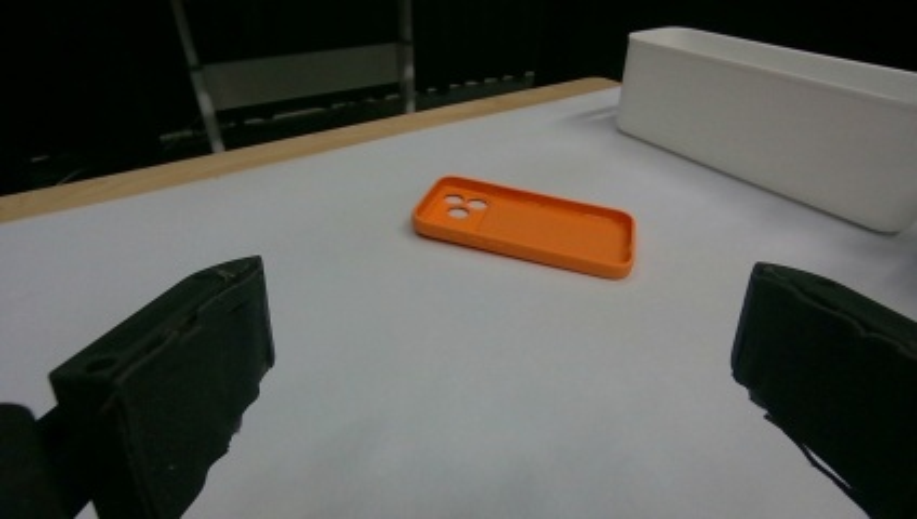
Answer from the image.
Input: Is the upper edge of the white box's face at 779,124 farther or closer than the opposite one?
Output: Closer
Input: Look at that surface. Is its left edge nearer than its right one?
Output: No
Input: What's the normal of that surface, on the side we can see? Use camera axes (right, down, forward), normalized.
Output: (-0.79, 0.39, -0.47)
